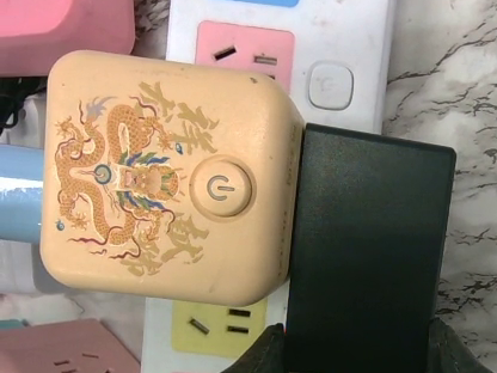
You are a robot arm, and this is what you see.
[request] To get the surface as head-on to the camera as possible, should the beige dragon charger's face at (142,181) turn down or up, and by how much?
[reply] turn it 5° down
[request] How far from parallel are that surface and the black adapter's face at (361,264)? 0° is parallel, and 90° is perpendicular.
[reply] 9°
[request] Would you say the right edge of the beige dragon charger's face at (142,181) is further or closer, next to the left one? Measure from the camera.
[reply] closer
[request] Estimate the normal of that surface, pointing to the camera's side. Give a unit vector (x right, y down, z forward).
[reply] [-0.23, -0.08, -0.97]
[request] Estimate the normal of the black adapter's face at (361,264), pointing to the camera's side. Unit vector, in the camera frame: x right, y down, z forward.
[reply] [-0.17, 0.07, -0.98]
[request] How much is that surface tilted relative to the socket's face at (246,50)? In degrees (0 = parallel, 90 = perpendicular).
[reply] 8°
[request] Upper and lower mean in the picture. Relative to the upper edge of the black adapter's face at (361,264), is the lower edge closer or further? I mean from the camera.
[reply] further
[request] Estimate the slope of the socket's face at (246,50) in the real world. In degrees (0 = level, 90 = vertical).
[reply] 24°
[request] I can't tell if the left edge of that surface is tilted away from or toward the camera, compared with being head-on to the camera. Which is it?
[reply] away
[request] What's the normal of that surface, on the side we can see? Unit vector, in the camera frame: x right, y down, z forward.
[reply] [-0.25, -0.04, -0.97]
